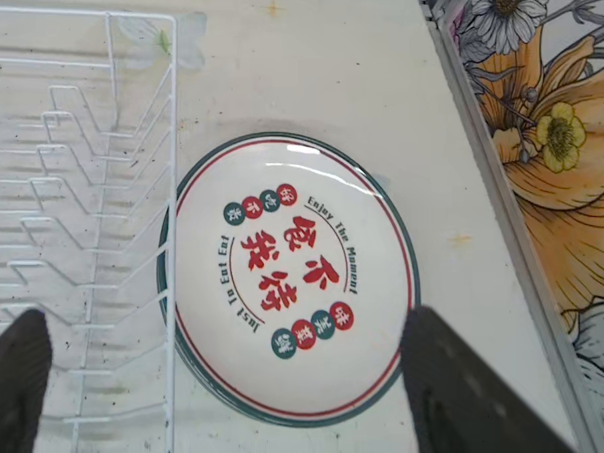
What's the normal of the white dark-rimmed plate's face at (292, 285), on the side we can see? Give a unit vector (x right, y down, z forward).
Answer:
[0.26, -0.35, -0.90]
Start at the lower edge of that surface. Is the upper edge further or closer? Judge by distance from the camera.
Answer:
Further
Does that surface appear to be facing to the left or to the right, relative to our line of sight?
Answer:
To the right
